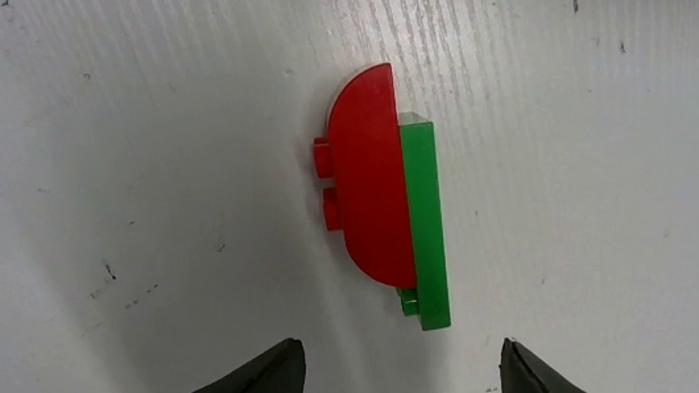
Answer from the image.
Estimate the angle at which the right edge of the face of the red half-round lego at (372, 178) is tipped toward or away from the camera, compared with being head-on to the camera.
Away from the camera by 3 degrees.
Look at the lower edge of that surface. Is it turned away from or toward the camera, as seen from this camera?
Away from the camera.
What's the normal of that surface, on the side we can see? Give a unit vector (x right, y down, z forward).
x=0.00, y=0.25, z=-0.97
